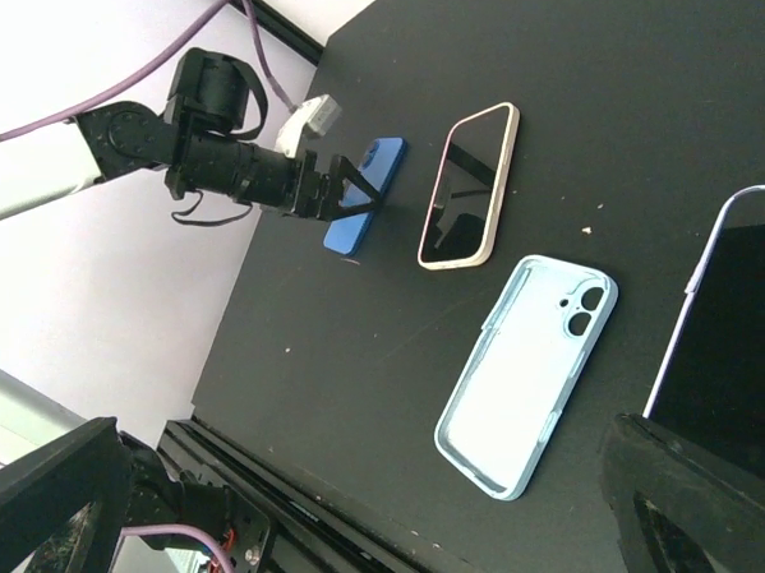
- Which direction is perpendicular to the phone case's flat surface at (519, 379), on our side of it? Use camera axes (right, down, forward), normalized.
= x=-0.73, y=-0.36, z=-0.58
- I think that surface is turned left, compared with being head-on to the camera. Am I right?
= Yep
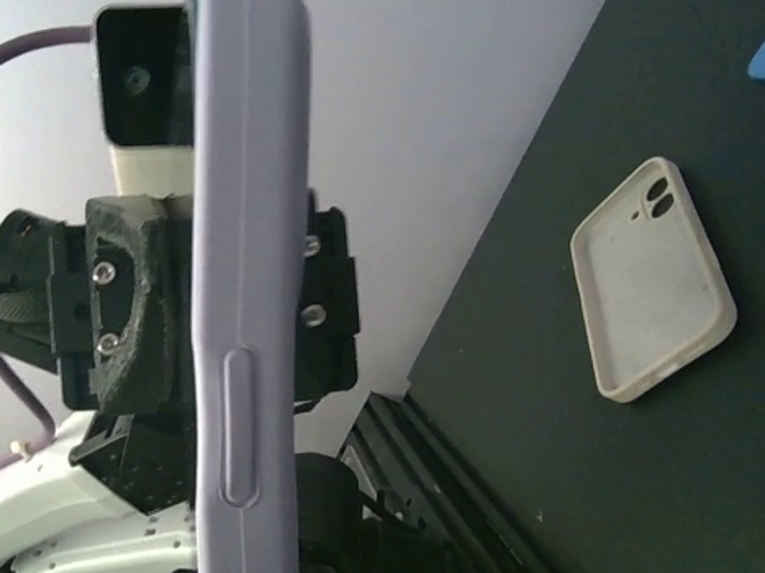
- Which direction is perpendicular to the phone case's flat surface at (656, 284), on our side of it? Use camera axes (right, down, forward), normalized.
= x=-0.90, y=-0.35, z=-0.25
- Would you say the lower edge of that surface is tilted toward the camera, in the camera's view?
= Yep
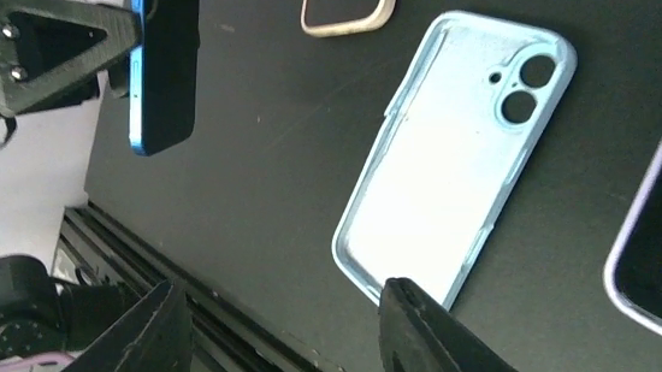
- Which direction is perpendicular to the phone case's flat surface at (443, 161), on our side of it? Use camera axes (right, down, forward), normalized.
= x=-0.70, y=-0.11, z=-0.71
